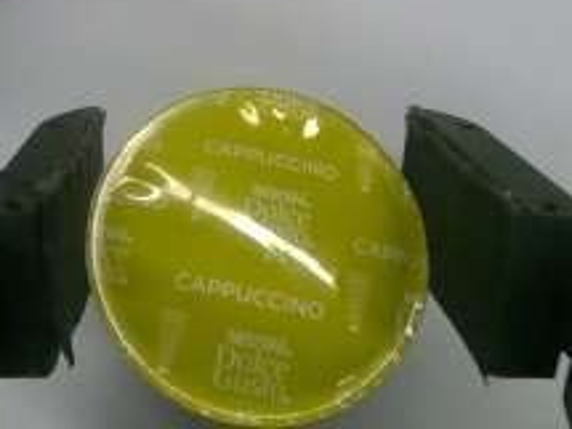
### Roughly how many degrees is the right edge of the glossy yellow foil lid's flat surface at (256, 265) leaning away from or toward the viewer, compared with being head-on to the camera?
6 degrees away from the viewer.

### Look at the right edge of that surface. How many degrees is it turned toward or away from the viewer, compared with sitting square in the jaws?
0 degrees.

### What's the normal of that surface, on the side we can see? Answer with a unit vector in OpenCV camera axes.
x=0.14, y=-0.17, z=-0.98

